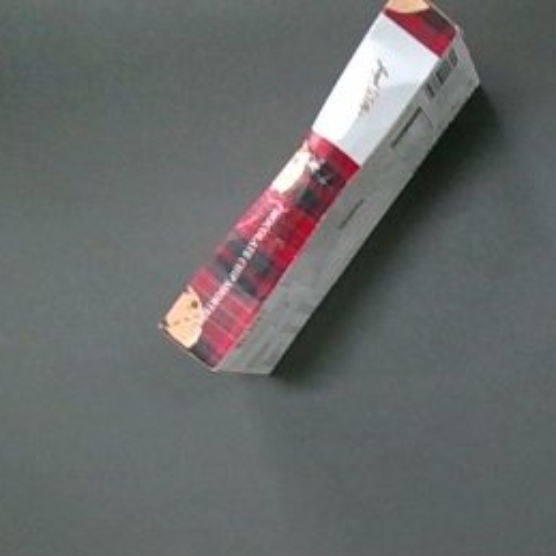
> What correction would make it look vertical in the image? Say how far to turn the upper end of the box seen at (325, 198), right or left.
turn it left by 36°
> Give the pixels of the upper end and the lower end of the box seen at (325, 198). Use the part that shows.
(453, 23) and (205, 365)
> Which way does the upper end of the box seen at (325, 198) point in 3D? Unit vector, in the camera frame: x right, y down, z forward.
x=0.58, y=-0.80, z=-0.11
